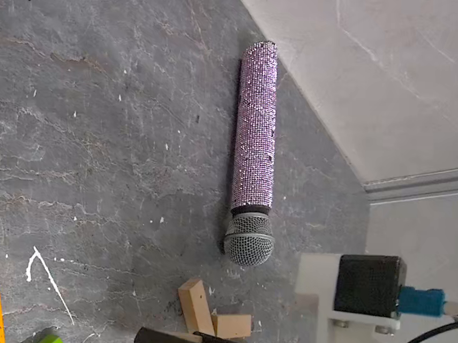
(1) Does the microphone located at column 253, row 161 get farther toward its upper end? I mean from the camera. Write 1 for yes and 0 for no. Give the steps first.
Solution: Ends: upper column 261, row 41; lower column 247, row 266
Axis, lower to upper (right, down, forward): x=0.01, y=-0.91, z=0.40
Result: 1
